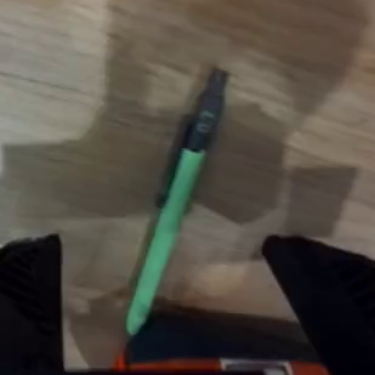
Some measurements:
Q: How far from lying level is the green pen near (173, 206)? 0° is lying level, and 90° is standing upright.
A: 0°.
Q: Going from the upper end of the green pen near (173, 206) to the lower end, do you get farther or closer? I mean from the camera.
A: Farther.
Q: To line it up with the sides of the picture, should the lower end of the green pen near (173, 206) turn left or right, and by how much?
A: Turn it right by 19°.
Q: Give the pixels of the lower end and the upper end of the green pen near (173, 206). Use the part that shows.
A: (130, 334) and (220, 70)
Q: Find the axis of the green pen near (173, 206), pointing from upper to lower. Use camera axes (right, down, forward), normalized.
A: (-0.29, 0.87, 0.39)
